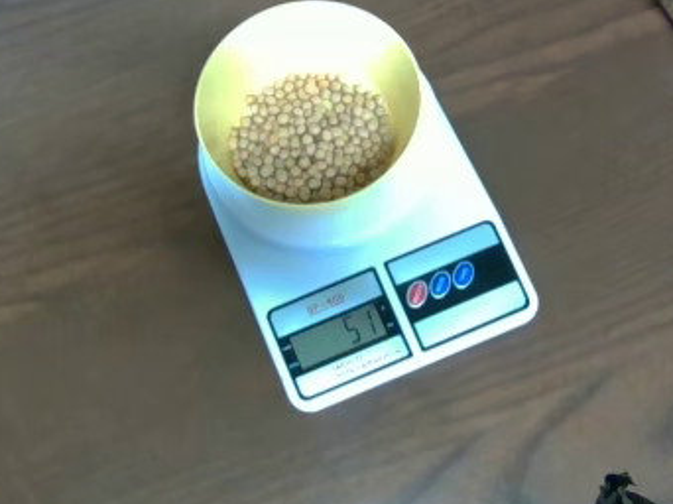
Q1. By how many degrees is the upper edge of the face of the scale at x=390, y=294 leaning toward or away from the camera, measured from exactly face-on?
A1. away from the camera by 10 degrees

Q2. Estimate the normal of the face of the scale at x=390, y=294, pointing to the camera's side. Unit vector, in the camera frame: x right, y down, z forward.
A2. (0.03, -0.24, -0.97)

